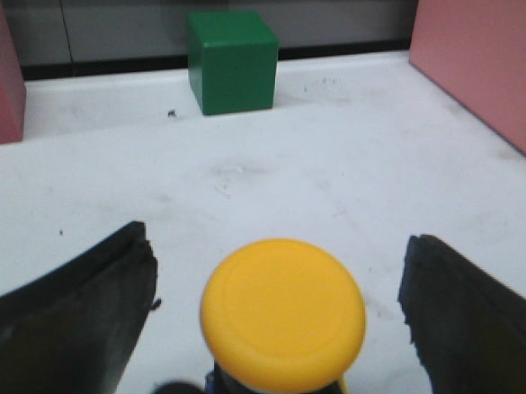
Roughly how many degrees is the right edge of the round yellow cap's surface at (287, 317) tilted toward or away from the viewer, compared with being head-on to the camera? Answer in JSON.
{"direction": "away", "degrees": 6}
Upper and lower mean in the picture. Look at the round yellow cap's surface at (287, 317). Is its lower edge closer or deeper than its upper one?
closer
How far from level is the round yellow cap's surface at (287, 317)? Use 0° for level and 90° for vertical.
3°
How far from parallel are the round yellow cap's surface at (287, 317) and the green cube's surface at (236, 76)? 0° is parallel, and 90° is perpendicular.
85°
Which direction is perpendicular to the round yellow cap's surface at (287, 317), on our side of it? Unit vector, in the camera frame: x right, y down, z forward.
x=0.05, y=-0.68, z=-0.73
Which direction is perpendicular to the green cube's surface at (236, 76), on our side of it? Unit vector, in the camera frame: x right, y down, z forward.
x=0.30, y=0.65, z=-0.70
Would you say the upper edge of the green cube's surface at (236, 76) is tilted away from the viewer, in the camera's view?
no
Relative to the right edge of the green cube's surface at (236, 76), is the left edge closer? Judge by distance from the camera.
yes
